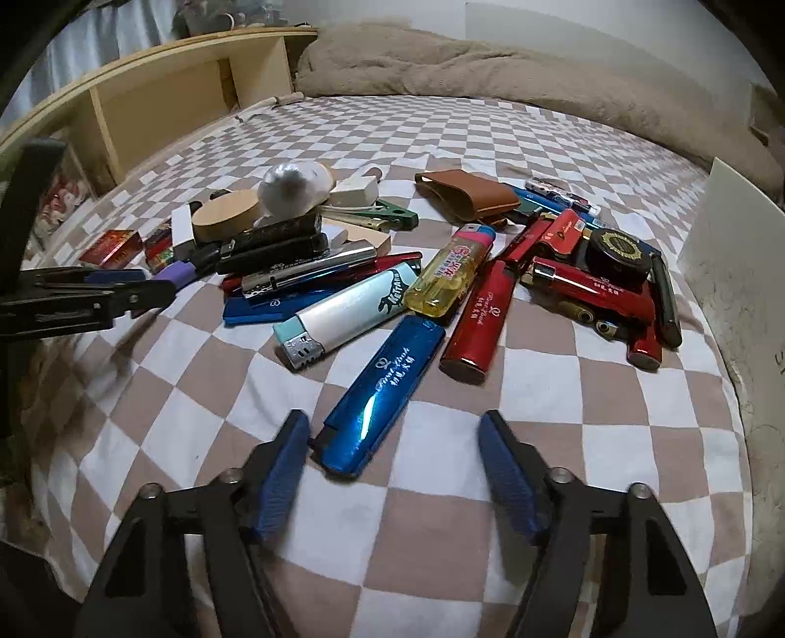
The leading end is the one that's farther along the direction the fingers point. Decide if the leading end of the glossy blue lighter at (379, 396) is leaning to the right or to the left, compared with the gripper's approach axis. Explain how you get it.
Ends: upper (431, 320); lower (326, 471)
Axis, lower to upper (right, down, forward): x=0.50, y=-0.62, z=0.60
Fingers: x=0.01, y=-0.19, z=0.98
Result: To the right.
